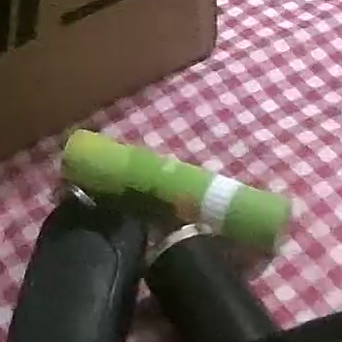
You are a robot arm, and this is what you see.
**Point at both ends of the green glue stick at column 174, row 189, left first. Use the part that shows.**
column 62, row 146 and column 286, row 231

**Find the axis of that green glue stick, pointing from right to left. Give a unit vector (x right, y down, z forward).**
(-0.90, -0.33, 0.27)

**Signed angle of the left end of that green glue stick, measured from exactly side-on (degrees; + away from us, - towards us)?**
15

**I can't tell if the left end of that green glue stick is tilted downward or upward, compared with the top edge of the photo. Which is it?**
up

